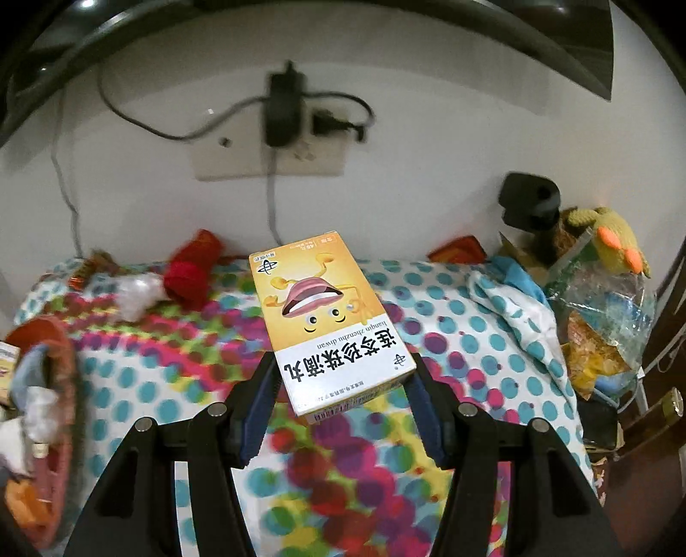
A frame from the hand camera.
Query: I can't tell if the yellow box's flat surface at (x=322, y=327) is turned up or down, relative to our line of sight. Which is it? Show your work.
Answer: Normal (right, down, forward): [0.02, -0.62, -0.78]
Result: Up.
